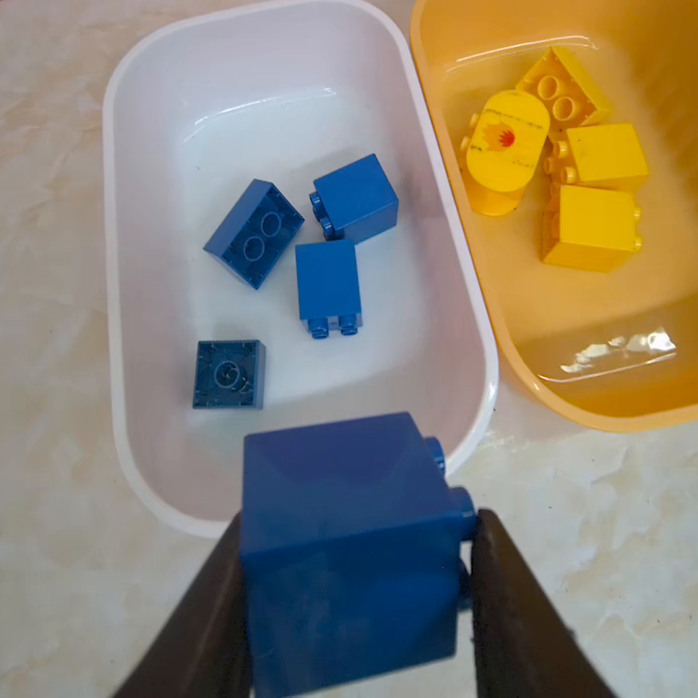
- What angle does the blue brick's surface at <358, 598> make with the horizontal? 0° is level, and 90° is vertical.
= 35°
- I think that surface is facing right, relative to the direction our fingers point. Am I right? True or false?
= True
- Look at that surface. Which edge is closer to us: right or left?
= The left edge
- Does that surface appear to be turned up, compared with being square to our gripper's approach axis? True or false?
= True
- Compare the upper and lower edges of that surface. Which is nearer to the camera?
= The upper edge
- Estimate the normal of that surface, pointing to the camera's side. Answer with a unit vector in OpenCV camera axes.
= x=0.15, y=0.39, z=-0.91
